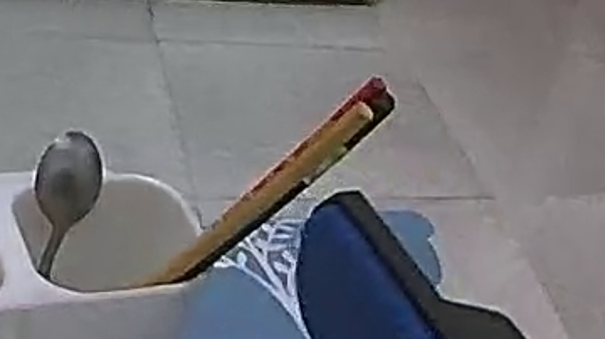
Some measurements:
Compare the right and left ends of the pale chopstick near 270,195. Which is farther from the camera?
The left end.
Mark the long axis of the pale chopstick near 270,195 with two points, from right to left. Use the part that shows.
387,86 and 148,298
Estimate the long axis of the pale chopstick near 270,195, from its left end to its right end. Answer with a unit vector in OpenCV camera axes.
(0.65, -0.58, -0.50)
